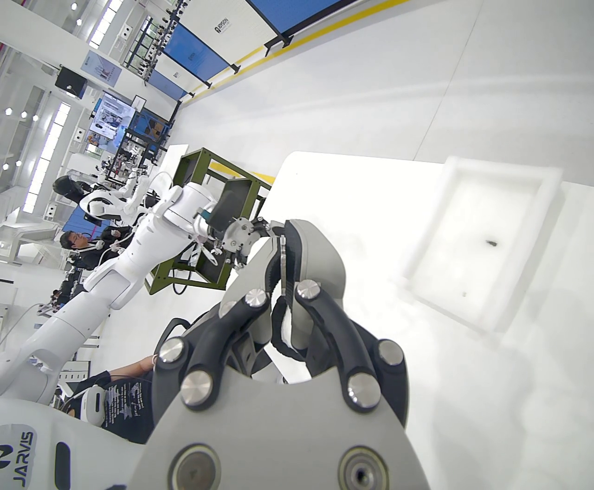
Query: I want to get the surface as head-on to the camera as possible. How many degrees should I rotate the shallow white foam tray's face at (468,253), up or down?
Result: turn it 14 degrees down
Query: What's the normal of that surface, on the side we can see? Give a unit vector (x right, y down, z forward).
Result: (-0.69, -0.28, -0.67)
